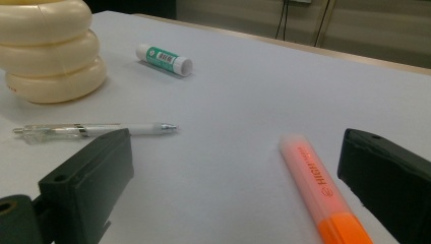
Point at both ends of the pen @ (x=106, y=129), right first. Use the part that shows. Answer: (x=176, y=127) and (x=13, y=133)
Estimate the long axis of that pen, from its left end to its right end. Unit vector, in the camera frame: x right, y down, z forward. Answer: x=1.00, y=-0.04, z=0.09
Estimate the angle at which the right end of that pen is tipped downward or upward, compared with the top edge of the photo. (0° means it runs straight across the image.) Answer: 2° up.
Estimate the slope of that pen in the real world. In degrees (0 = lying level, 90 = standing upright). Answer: 0°.
